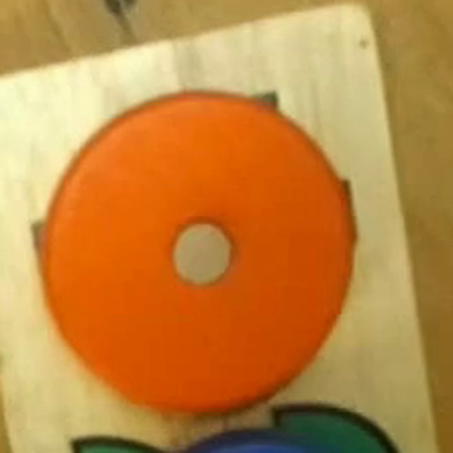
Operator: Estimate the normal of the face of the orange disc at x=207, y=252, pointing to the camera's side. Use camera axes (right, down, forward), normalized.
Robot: (0.09, 0.03, -0.99)
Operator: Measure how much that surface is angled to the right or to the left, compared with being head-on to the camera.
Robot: right by 5°
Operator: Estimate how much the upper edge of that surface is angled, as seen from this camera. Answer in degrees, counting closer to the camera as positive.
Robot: 3
